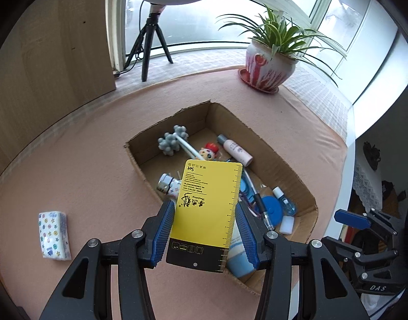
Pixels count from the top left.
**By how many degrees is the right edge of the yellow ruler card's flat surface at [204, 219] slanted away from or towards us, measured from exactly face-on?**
Away from us by 3 deg.

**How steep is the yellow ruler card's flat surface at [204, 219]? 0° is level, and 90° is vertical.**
15 deg.

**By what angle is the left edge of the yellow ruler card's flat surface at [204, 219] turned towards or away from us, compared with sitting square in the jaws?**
Towards us by 2 deg.

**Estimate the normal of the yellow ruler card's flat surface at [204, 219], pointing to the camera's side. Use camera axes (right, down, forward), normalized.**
(0.05, -0.31, -0.95)

